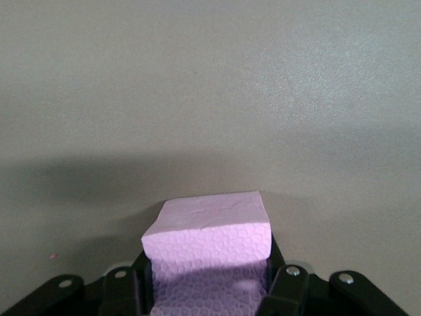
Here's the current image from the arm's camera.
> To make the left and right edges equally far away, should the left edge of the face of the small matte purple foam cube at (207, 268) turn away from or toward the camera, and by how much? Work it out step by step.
Normal (right, down, forward): x=-0.09, y=0.12, z=-0.99
Result: Turn it 6° toward the camera
